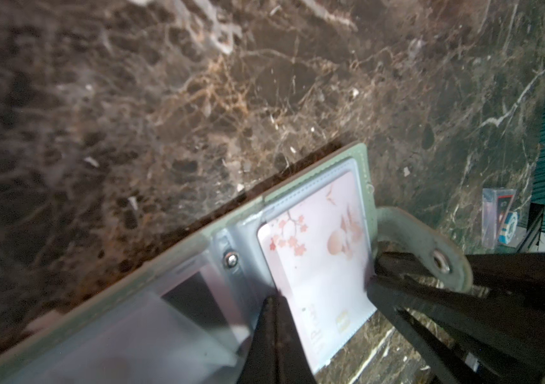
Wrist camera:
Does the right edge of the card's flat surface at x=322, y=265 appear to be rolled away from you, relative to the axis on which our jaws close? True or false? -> True
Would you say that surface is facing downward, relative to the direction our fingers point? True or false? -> False
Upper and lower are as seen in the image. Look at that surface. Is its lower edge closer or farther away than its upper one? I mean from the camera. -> Farther away
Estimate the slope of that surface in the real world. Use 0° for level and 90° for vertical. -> 3°
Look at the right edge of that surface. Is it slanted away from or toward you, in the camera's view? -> Away
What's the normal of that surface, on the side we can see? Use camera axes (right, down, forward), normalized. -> [0.47, 0.16, -0.87]
